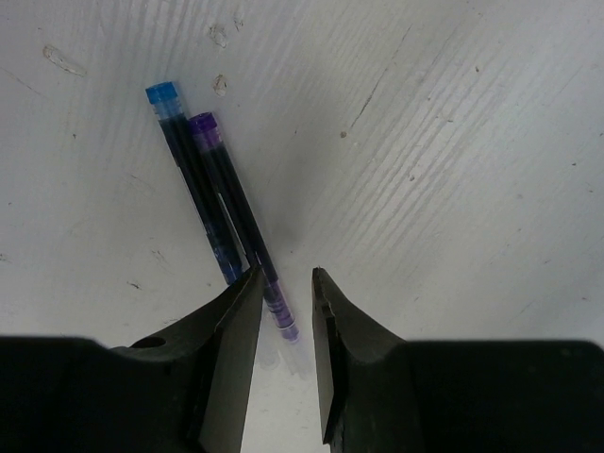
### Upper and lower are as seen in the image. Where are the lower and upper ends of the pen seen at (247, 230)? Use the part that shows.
(294, 342) and (198, 115)

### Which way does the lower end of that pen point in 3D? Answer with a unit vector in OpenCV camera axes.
(0.27, 0.82, 0.50)

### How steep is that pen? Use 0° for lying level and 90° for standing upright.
1 deg

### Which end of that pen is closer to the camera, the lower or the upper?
the upper end

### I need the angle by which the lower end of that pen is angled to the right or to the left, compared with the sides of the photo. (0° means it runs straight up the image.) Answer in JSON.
{"direction": "right", "degrees": 23}

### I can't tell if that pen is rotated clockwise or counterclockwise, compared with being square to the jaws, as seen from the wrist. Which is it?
CCW

